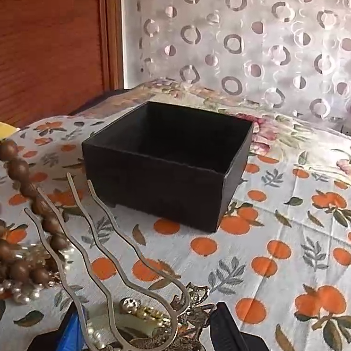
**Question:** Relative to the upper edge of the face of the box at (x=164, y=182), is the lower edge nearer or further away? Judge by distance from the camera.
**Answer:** Further away

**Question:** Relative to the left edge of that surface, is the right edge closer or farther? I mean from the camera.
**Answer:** Closer

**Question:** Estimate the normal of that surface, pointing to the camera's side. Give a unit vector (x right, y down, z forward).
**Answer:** (-0.39, 0.49, -0.78)

